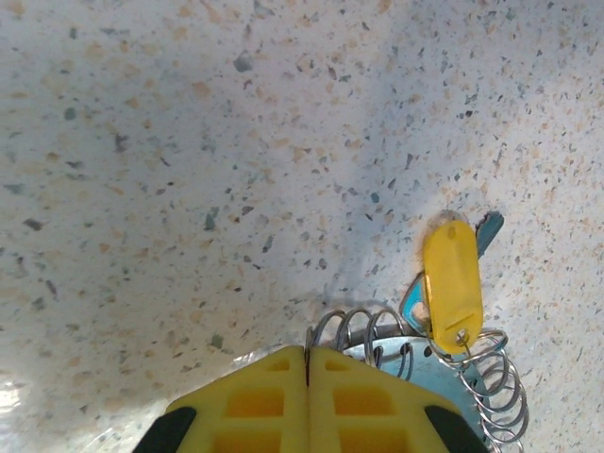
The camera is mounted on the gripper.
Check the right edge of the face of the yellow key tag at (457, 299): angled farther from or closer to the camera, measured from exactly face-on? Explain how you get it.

Normal (right, down, forward): [0.40, 0.15, -0.90]
Result: farther

